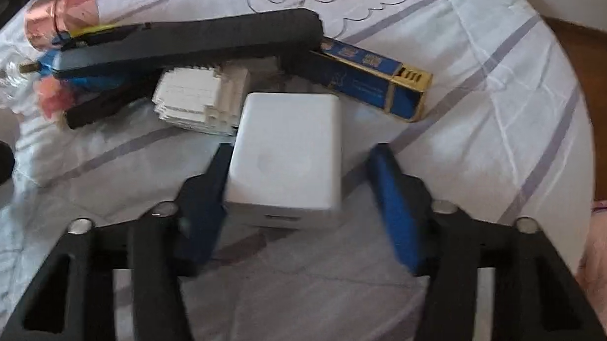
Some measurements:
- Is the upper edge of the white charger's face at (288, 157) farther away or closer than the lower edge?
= Farther away
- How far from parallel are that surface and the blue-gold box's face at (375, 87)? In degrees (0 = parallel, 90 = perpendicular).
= 82 degrees
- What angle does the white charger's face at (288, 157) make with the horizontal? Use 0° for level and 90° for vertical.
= 4 degrees
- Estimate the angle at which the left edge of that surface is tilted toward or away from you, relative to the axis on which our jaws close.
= Away by 2 degrees
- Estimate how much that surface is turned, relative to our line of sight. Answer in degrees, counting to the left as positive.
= 5
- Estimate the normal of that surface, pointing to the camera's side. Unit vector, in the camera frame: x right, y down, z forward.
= x=-0.03, y=-0.51, z=-0.86
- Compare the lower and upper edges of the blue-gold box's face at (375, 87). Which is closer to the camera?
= Upper
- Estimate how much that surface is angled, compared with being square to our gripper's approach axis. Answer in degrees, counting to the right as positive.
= -35
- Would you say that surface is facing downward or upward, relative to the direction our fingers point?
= Down
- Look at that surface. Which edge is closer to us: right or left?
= Right
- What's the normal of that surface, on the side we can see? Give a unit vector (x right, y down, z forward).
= x=-0.54, y=0.65, z=-0.53
